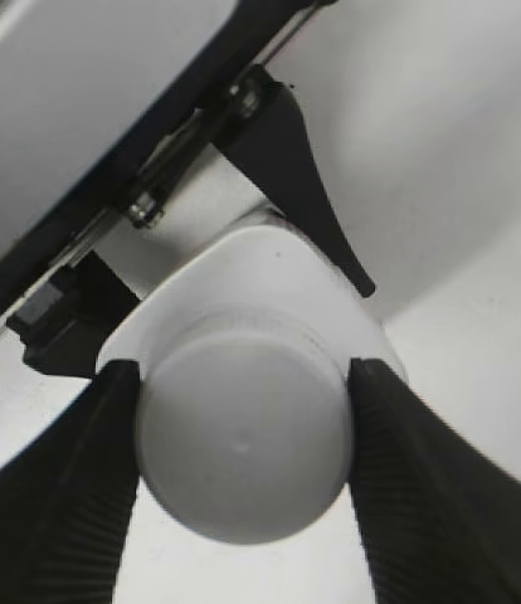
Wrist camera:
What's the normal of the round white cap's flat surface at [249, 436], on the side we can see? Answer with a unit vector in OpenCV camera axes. (0.05, 0.14, -0.99)
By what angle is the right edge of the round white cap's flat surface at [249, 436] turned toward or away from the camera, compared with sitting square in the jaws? 0°
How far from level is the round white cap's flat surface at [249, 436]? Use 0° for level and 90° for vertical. 11°
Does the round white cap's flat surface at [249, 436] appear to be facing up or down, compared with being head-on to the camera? down
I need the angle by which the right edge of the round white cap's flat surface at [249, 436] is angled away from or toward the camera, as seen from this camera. 2° away from the camera
